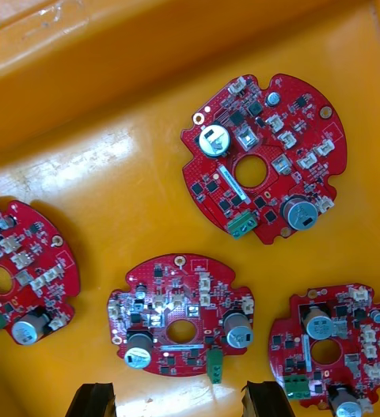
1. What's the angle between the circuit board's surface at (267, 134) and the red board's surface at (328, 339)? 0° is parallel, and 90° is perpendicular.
5 degrees
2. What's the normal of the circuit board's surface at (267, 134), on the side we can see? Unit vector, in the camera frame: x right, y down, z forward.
(-0.08, 0.19, -0.98)
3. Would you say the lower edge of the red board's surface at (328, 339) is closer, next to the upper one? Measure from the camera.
no
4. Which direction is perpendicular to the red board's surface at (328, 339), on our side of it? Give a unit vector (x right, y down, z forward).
(-0.13, 0.12, -0.98)
